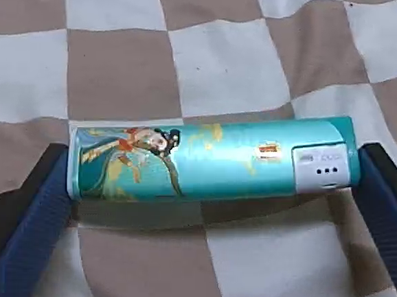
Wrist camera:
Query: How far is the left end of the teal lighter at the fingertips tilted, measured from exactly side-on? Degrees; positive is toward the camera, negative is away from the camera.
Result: 2
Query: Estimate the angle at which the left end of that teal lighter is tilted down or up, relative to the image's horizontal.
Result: down by 3°
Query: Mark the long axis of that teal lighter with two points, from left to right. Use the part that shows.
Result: (67,165) and (358,150)
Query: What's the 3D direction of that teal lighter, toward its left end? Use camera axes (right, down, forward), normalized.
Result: [-1.00, 0.05, 0.00]
